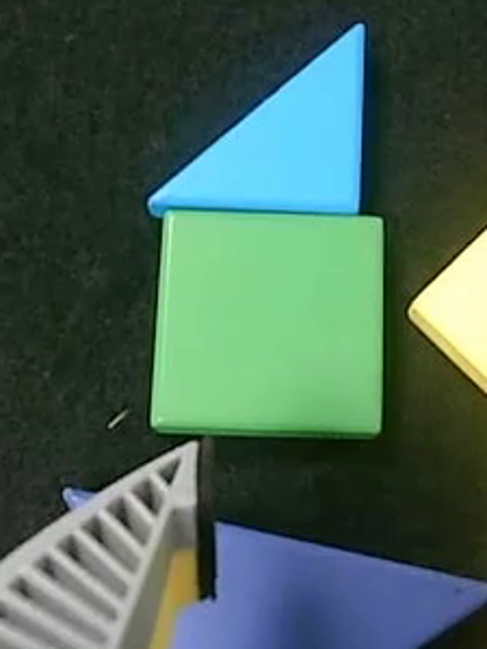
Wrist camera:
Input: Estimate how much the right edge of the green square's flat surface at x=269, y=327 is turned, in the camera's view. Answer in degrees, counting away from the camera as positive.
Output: 0
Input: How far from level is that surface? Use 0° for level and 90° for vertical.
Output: 2 degrees
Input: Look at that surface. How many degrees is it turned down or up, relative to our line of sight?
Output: 12 degrees up
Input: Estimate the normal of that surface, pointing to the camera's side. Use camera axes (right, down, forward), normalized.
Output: x=-0.03, y=-0.21, z=-0.98
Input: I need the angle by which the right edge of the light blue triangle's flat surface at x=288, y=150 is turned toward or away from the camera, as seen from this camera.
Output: 3 degrees toward
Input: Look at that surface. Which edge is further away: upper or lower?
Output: upper
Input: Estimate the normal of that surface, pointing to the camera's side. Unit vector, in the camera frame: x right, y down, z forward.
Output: x=-0.09, y=-0.32, z=-0.94
